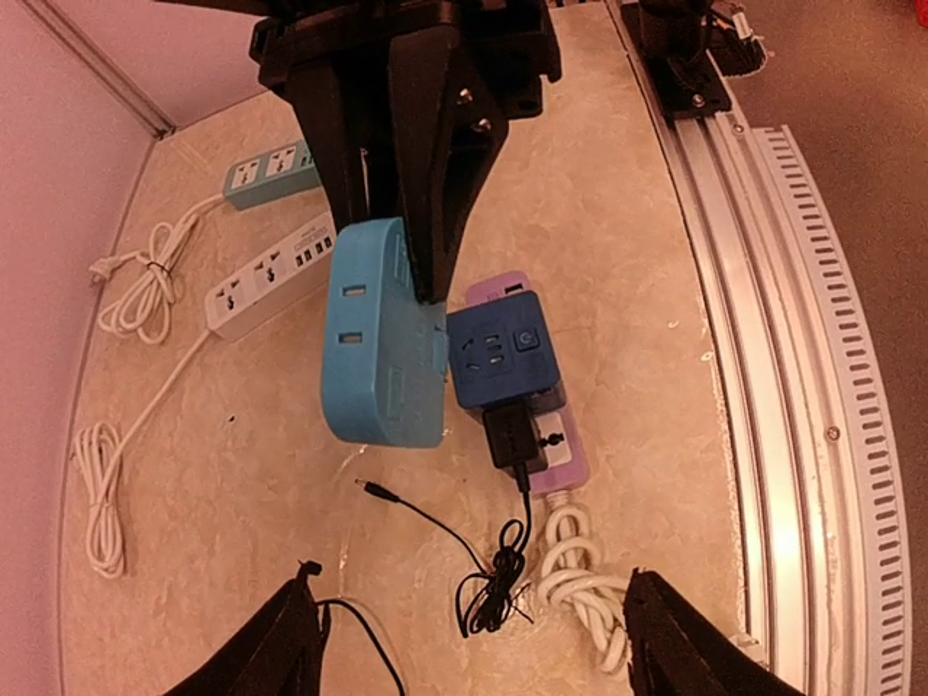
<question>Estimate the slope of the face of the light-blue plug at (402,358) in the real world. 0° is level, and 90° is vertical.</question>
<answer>88°</answer>
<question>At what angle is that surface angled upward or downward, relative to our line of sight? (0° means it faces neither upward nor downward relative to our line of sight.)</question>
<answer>5° upward</answer>
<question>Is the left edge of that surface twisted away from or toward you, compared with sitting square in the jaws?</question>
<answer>Toward me</answer>
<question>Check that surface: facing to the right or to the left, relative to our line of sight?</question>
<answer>To the right</answer>
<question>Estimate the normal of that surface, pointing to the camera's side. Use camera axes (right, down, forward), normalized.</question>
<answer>x=0.94, y=-0.04, z=-0.33</answer>
